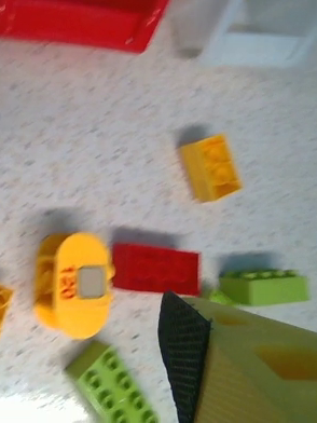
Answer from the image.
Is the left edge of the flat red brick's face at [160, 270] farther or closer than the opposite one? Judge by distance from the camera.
closer

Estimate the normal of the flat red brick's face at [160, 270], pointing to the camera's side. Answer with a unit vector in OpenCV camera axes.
[0.61, 0.02, -0.79]

